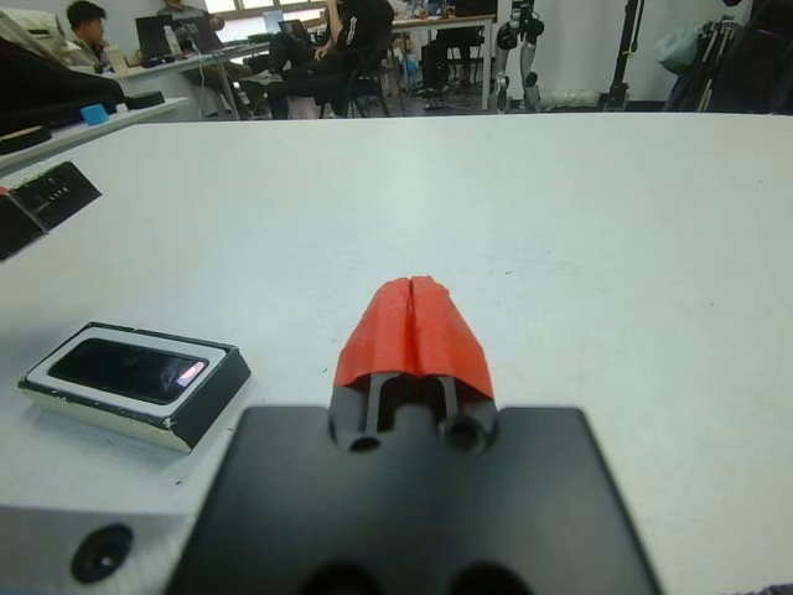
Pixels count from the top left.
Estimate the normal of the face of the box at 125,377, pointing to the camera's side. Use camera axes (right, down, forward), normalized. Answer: [-0.11, -0.80, -0.59]
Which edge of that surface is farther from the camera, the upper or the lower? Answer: the upper edge
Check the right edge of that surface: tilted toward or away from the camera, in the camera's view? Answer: toward the camera
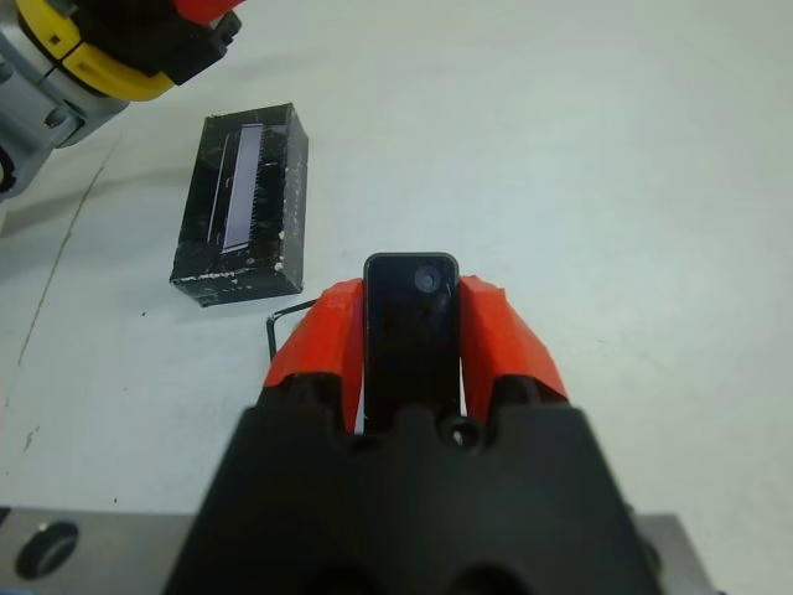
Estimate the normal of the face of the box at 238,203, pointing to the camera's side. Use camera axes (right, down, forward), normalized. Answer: [-0.16, -0.46, -0.87]
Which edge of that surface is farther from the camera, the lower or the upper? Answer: the upper edge
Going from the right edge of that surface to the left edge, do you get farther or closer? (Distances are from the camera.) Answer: farther
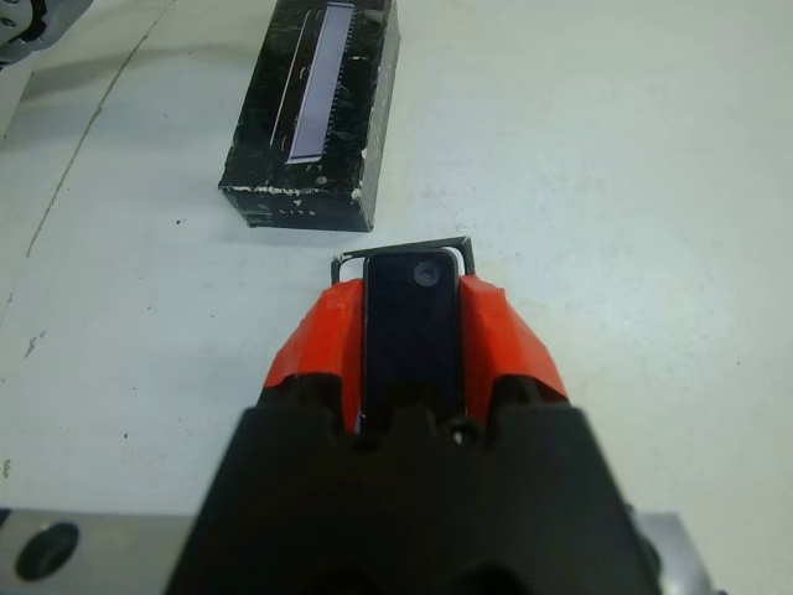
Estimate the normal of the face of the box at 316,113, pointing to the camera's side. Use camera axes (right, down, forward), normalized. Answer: [-0.11, -0.36, -0.93]
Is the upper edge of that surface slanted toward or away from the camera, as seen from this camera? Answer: away from the camera
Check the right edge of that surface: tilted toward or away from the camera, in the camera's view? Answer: toward the camera
